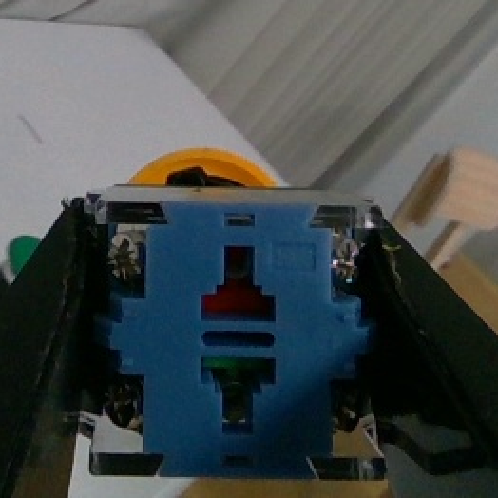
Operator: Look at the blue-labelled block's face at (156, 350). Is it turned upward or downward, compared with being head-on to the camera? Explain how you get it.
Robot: Normal (right, down, forward): x=0.14, y=0.16, z=-0.98
Result: down
